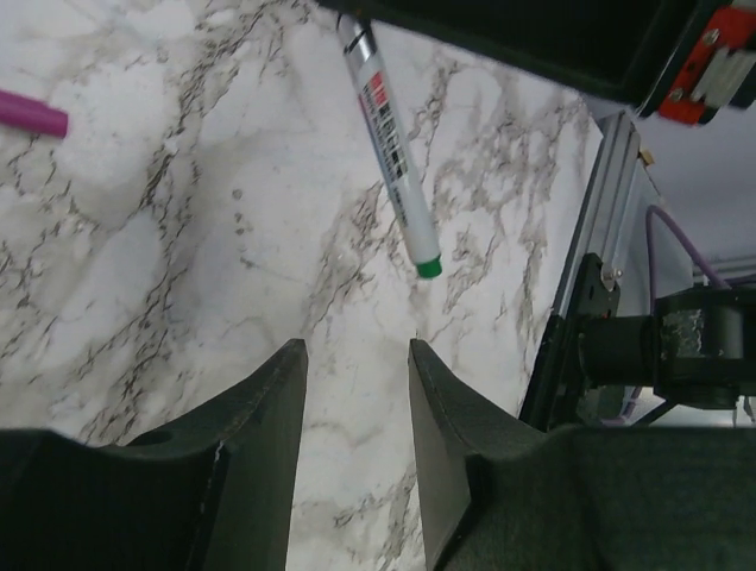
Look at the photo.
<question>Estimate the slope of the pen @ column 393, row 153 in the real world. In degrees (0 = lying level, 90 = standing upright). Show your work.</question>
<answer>Ends: upper column 346, row 12; lower column 433, row 277
Axis, lower to upper (right, down, forward): [-0.33, -0.83, -0.45]
Up: [0.64, -0.11, -0.76]
Result: 13°</answer>
